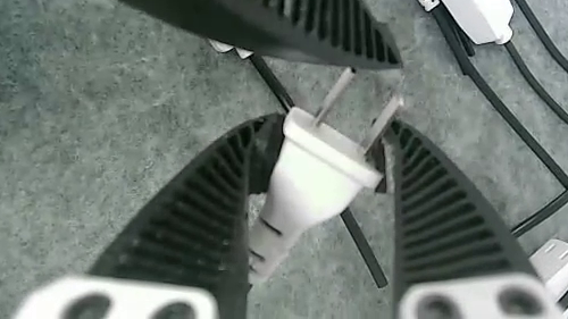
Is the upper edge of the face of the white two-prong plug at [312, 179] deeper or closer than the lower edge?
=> Closer.
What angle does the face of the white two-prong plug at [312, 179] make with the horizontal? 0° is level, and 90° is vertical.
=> 40 degrees.
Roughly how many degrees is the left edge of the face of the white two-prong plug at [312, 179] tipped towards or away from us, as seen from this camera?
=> Away by 11 degrees.
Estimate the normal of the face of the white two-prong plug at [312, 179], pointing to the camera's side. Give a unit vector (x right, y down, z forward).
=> [-0.20, 0.56, -0.80]
